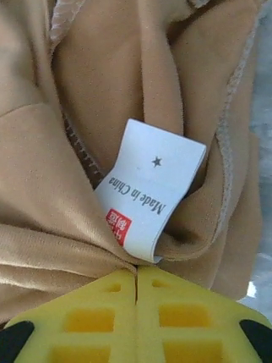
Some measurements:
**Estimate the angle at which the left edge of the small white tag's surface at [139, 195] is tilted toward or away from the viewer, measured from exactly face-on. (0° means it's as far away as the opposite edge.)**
23° away

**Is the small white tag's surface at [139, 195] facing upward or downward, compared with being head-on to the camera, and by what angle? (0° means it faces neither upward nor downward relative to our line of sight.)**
13° up

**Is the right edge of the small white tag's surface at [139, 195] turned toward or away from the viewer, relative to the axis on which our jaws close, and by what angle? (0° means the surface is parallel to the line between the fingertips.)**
22° toward

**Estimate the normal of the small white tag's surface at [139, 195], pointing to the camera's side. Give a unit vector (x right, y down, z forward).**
x=-0.38, y=-0.24, z=-0.89

